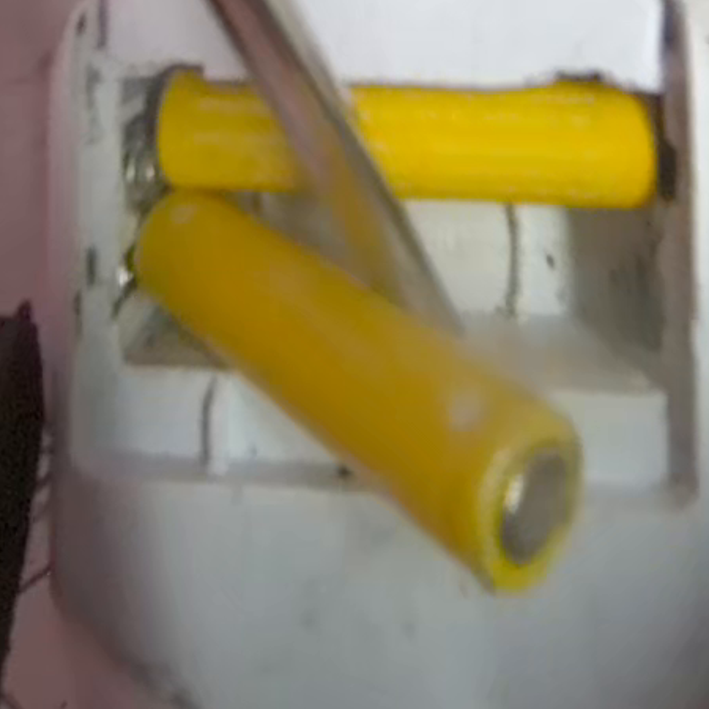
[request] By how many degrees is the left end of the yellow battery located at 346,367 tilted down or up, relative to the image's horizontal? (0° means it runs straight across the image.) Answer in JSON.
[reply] {"direction": "up", "degrees": 38}
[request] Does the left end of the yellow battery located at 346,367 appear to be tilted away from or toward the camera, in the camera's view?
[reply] away
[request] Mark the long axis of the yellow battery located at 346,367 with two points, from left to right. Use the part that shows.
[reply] 147,213 and 565,537
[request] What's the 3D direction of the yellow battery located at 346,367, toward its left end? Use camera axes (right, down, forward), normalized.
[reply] x=-0.71, y=-0.45, z=0.54
